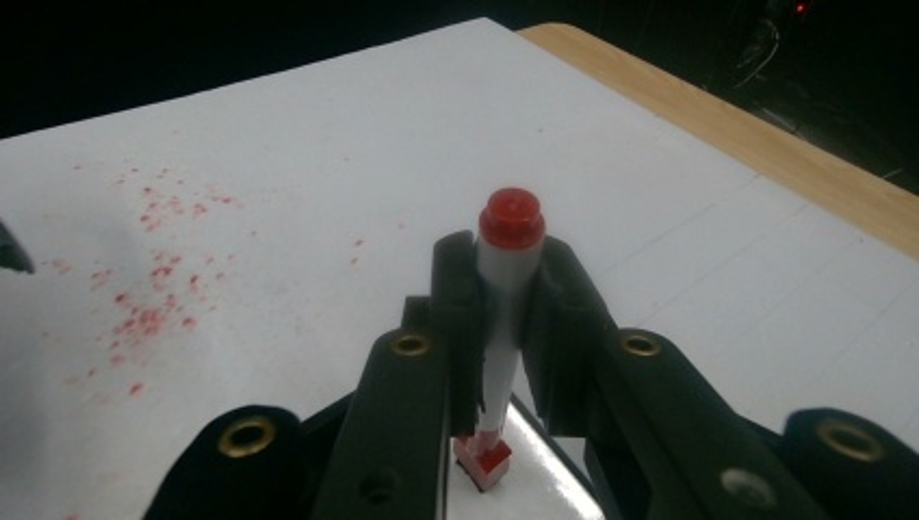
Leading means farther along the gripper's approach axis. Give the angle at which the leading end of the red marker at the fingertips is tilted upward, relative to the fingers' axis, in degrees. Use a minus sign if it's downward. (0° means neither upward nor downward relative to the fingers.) -70
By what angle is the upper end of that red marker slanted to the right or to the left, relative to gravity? 3° to the left
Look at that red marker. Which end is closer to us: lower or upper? the upper end
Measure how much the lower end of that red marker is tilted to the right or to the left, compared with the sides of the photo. 7° to the left
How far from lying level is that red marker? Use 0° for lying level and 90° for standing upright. 79°
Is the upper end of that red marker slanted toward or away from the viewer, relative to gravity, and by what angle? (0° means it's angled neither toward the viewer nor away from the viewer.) 11° away from the viewer
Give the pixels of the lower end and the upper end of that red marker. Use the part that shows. (480, 490) and (520, 189)
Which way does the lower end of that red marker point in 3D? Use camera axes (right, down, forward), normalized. (-0.04, 0.79, 0.61)
